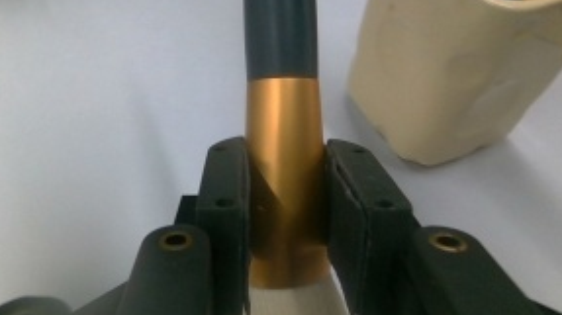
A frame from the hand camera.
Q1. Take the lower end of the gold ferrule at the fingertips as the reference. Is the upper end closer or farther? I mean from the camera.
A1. Closer

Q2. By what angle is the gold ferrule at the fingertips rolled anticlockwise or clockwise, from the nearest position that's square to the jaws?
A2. 2 degrees anticlockwise

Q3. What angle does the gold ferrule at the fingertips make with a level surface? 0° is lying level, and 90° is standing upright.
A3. 45 degrees

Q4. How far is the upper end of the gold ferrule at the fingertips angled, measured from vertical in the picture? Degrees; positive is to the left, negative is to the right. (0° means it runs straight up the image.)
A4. 1

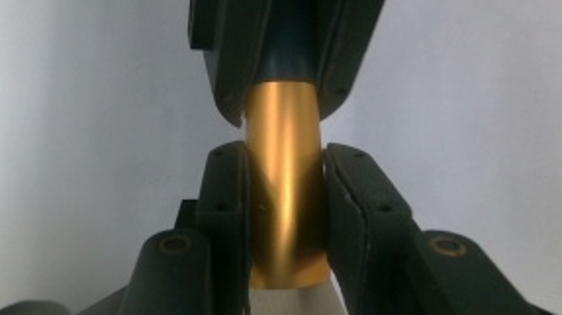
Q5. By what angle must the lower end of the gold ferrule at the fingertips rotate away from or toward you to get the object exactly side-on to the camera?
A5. Turn it 1 degree away from me

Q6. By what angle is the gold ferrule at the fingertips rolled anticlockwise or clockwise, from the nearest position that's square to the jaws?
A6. 4 degrees anticlockwise

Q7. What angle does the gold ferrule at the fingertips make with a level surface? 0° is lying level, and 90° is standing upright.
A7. 5 degrees

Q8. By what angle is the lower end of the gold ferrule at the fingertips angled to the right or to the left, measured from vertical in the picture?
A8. 3 degrees right

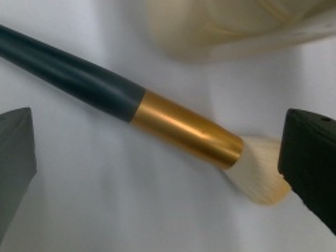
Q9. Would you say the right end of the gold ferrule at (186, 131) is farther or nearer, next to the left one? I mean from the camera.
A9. Farther

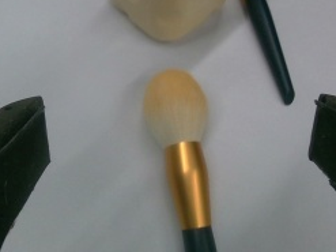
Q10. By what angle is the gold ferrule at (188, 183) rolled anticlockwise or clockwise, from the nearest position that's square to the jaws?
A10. 11 degrees anticlockwise

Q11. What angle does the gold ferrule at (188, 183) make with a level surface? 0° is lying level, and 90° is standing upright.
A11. 13 degrees

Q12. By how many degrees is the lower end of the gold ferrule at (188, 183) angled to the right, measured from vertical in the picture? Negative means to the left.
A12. 11

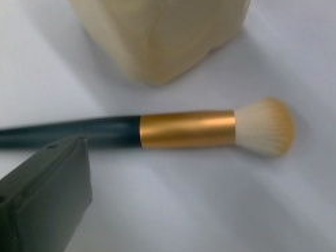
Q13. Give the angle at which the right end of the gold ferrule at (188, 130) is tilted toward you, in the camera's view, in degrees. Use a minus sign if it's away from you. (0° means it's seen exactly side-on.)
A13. 5

